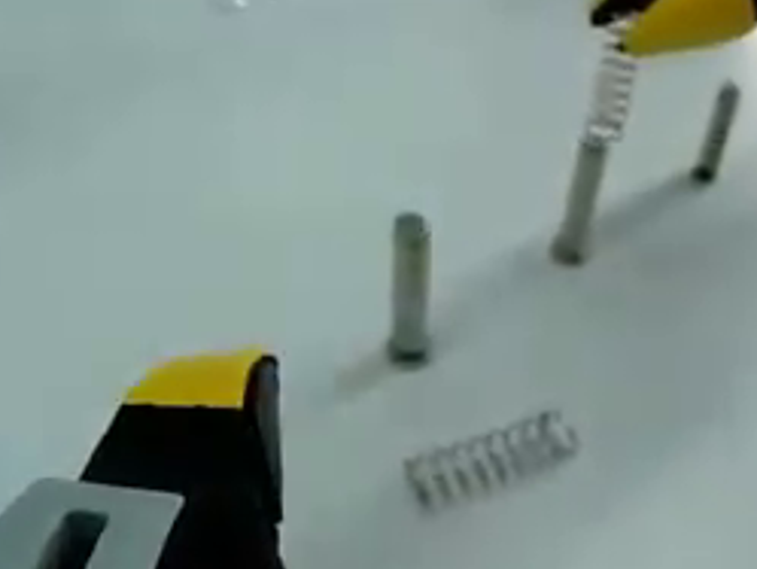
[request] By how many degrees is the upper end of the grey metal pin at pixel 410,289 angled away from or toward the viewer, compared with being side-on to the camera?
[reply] 44° toward
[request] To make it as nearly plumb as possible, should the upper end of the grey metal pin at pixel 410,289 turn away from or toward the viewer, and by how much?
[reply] 0°
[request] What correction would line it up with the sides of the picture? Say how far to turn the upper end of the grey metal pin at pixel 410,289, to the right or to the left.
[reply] 0°
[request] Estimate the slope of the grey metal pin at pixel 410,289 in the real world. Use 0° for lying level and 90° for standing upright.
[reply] 90°
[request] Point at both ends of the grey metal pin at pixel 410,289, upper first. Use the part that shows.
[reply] 411,214 and 410,364
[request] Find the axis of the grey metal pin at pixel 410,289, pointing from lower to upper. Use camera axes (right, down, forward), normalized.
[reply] x=0.00, y=-0.74, z=-0.68
